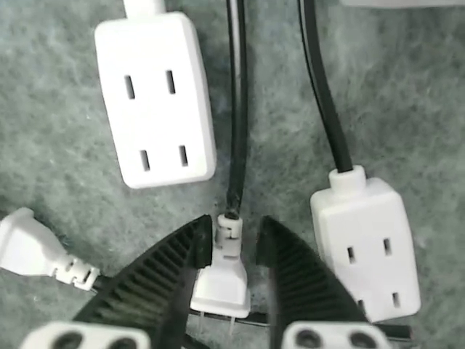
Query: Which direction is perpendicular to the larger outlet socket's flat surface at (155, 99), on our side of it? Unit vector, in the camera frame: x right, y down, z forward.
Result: (-0.04, 0.28, -0.96)
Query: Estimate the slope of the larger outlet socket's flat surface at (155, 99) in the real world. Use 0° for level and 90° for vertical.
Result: 3°
